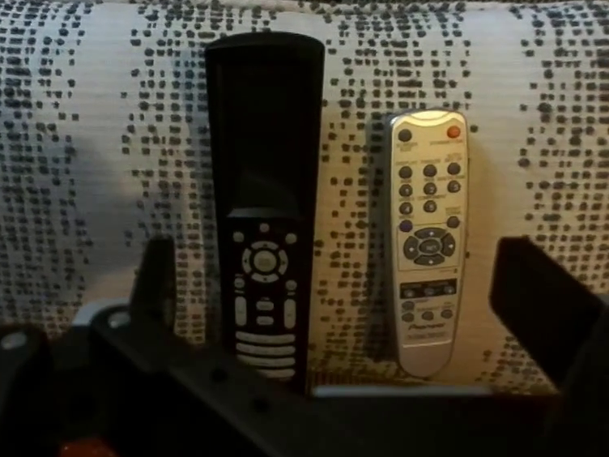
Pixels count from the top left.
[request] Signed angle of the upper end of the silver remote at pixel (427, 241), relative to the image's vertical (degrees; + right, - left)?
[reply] 1
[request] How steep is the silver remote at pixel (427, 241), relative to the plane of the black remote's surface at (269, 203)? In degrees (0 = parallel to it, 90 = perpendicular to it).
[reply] 6°
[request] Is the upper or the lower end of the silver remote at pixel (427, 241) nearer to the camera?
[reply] the upper end
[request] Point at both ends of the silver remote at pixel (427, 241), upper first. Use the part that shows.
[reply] (430, 110) and (424, 377)
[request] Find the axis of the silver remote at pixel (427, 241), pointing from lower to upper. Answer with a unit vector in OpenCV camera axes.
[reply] [-0.02, -0.96, -0.29]
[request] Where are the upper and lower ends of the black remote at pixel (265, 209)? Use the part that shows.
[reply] (263, 32) and (267, 390)
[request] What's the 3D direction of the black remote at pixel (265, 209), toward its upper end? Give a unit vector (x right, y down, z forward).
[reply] [0.02, -0.92, -0.40]
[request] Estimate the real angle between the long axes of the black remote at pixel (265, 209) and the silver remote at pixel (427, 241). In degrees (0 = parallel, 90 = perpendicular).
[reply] 7°
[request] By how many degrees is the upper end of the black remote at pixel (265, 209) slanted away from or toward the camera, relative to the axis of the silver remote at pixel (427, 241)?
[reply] toward the camera by 6°
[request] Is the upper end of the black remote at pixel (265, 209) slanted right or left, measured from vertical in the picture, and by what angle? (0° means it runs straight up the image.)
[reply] left by 1°
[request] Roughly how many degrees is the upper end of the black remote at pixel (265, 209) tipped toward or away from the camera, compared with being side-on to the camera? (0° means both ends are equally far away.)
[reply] toward the camera by 24°
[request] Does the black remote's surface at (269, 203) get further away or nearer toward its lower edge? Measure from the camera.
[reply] further away
